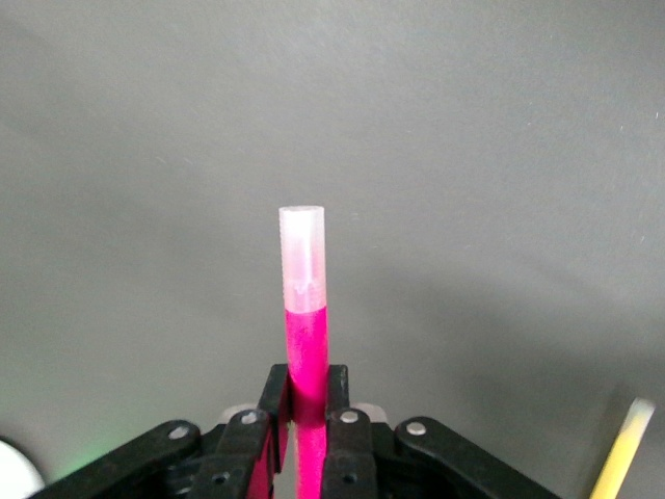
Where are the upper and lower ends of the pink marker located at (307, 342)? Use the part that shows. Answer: (303, 206) and (311, 498)
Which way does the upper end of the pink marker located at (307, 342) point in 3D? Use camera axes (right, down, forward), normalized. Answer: [-0.01, -0.98, -0.21]
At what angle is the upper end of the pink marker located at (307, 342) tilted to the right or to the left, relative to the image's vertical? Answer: 2° left
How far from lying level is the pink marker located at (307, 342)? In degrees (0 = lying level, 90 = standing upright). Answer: 1°
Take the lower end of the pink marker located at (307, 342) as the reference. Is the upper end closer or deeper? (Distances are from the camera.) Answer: closer
